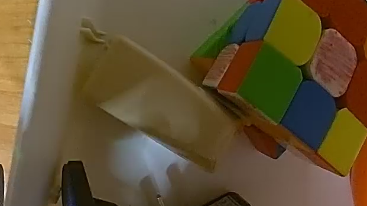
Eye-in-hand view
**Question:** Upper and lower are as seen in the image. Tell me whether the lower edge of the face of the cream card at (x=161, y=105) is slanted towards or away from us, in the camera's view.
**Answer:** Away.

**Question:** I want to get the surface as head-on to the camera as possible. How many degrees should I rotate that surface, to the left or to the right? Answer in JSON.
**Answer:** {"turn": "left", "degrees": 2}

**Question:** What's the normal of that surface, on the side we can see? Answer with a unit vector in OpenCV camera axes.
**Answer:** [0.10, 0.15, -0.98]

